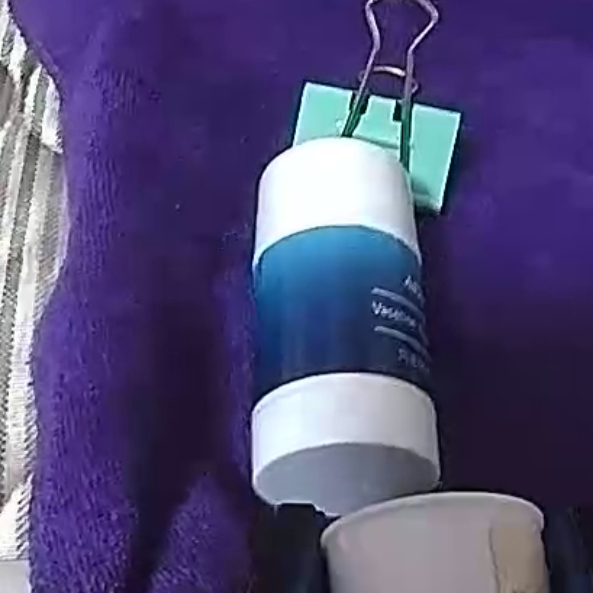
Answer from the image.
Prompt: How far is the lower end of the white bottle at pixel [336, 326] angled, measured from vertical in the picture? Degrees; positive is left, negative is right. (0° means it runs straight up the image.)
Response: -3

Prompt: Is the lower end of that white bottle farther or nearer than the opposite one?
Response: Nearer

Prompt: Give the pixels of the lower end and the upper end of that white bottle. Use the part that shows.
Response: [347, 514] and [329, 138]

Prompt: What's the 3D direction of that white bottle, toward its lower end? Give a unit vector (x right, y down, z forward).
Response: [0.01, 0.84, -0.55]

